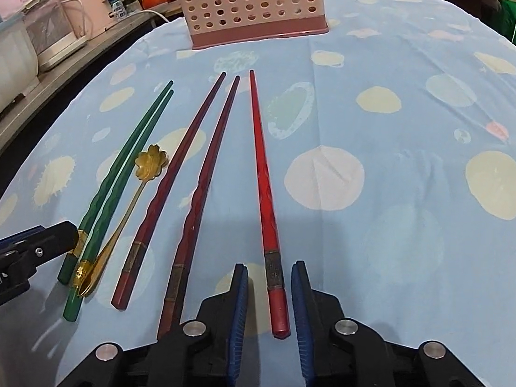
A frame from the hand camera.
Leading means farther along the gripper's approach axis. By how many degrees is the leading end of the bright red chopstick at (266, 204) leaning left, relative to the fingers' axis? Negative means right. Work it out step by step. Ends: upper (251, 69); lower (281, 339)
Axis, lower to upper (right, down, forward): [-0.07, -0.74, 0.67]
Fingers: [0.04, -0.23, 0.97]
Result: 7
